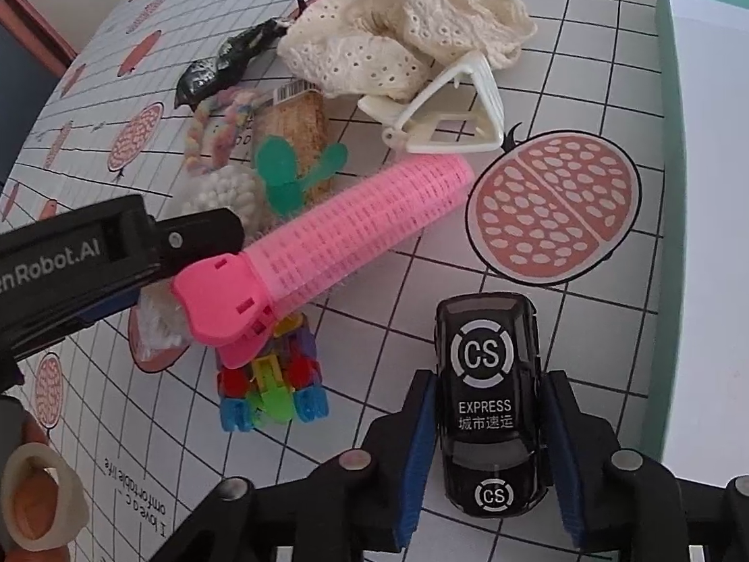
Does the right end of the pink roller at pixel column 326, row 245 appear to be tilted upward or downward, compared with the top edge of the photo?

upward

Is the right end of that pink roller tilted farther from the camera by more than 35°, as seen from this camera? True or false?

false

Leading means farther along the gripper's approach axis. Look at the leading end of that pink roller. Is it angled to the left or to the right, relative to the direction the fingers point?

to the right

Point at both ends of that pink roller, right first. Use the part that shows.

column 468, row 162 and column 193, row 337

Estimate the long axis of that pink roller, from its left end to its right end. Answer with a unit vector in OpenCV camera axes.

x=0.79, y=-0.54, z=0.28

